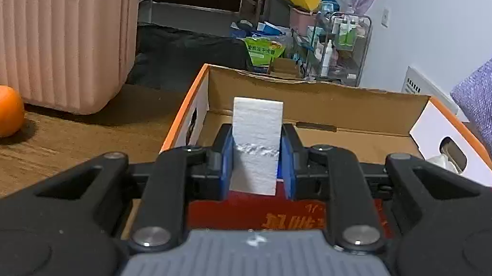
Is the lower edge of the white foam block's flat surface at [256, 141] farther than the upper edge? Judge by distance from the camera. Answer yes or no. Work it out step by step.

Normal (right, down, forward): x=-0.11, y=0.15, z=-0.98
Result: yes

